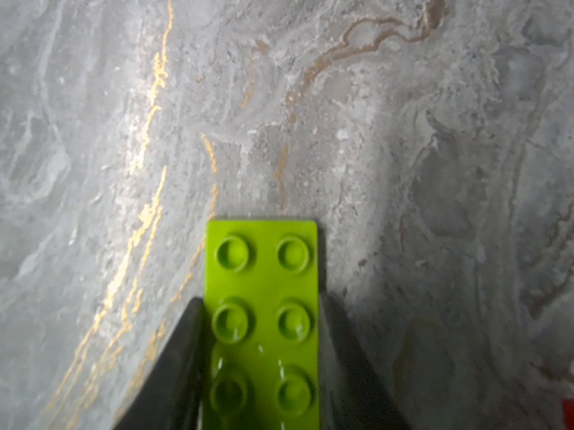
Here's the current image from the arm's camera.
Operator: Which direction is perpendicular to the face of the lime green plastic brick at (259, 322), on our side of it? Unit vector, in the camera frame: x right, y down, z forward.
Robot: x=0.05, y=0.04, z=-1.00
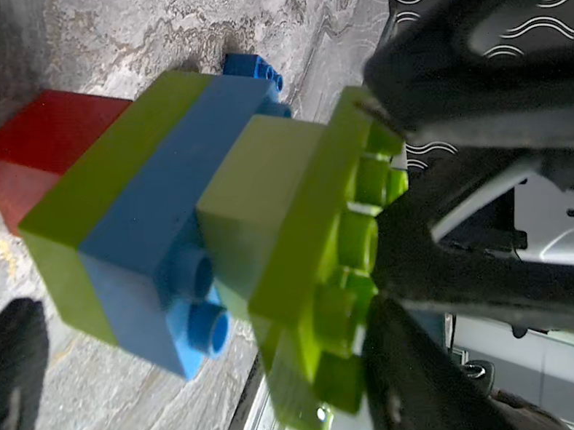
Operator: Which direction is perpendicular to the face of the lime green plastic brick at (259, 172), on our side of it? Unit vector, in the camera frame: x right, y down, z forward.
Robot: x=-0.12, y=-0.67, z=-0.73
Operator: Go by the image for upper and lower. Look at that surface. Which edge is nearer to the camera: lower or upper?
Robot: Lower
